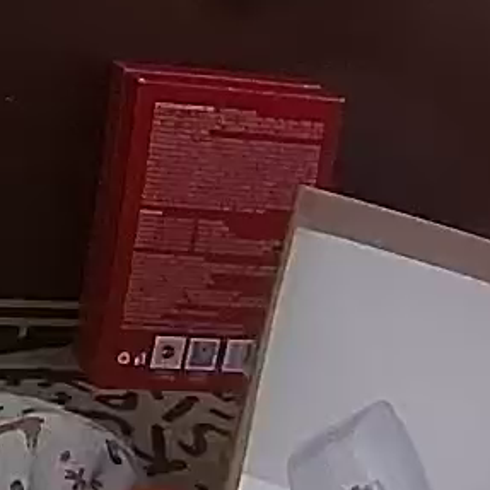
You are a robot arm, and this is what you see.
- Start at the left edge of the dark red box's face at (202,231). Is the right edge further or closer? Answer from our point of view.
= Further
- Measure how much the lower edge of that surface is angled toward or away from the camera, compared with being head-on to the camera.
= 20 deg away
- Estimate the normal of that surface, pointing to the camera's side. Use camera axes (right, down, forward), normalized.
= x=0.38, y=0.34, z=-0.86
